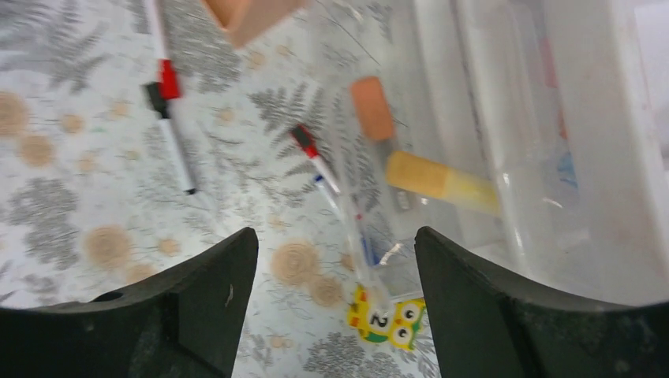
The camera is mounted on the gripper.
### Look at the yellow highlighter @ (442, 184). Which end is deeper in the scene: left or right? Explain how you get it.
Ends: right (503, 204); left (386, 164)
Axis, left to right (right, down, forward): x=0.92, y=0.28, z=0.26
Result: right

